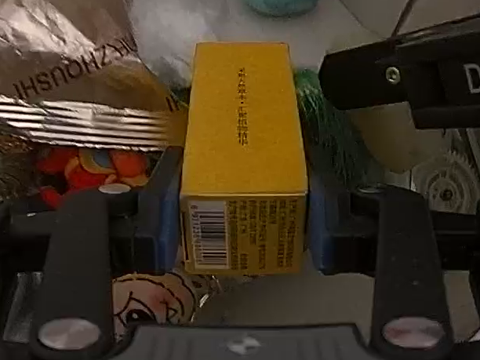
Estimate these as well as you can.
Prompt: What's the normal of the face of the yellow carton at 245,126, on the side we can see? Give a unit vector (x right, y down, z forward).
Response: x=0.00, y=-0.71, z=-0.70

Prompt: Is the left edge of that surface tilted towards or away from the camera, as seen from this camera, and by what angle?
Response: 1° towards

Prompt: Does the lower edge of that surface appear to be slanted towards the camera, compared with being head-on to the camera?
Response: yes

